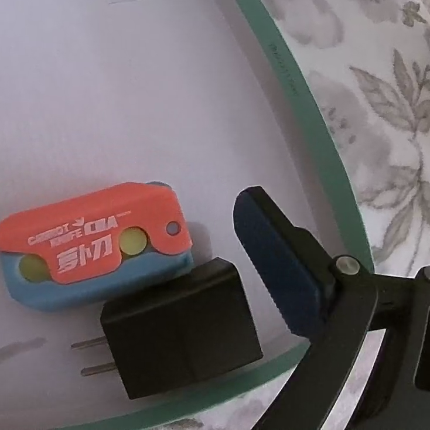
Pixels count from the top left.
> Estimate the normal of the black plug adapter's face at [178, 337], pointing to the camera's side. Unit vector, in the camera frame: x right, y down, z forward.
x=0.22, y=0.00, z=-0.98
